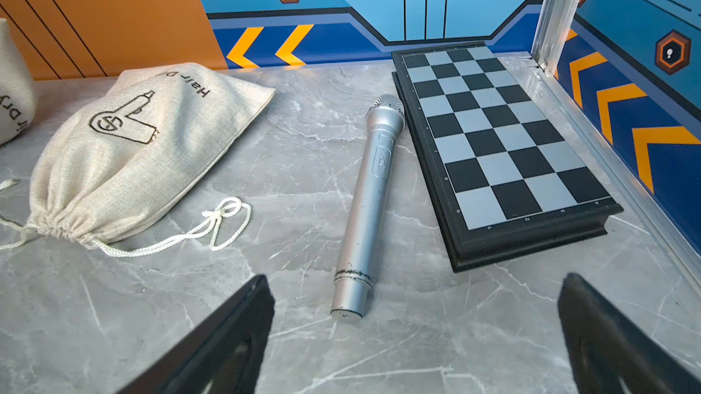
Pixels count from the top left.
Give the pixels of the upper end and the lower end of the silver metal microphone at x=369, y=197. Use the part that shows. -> x=389, y=94 and x=345, y=319
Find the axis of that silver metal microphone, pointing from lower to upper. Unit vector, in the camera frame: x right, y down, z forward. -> x=0.20, y=-0.84, z=0.50
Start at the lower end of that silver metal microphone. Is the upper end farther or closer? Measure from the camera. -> farther
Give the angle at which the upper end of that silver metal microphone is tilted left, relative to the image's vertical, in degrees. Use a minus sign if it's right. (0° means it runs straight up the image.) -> -11
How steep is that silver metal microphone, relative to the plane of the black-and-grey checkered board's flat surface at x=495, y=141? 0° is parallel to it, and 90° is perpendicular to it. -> 5 degrees
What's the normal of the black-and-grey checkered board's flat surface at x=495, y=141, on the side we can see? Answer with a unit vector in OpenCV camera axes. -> x=-0.15, y=-0.60, z=-0.79
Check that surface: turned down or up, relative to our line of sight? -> up
